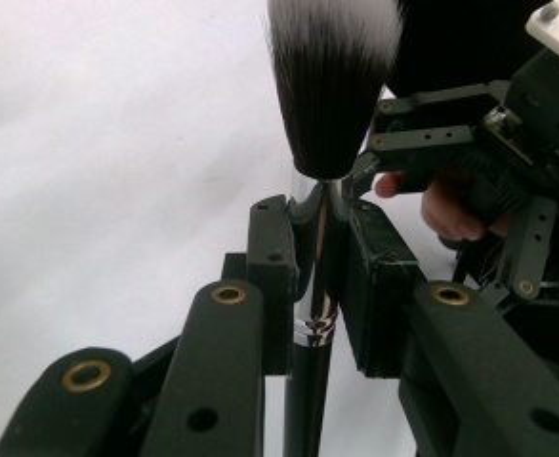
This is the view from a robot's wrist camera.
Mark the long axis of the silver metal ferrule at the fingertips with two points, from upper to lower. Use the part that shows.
(321, 172) and (315, 346)
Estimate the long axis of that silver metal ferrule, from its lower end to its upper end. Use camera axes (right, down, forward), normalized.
[0.00, -0.93, -0.36]
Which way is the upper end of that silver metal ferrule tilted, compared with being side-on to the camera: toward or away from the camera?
toward
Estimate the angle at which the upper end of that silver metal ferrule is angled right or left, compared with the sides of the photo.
2° right
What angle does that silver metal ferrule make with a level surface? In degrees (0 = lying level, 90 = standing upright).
42°
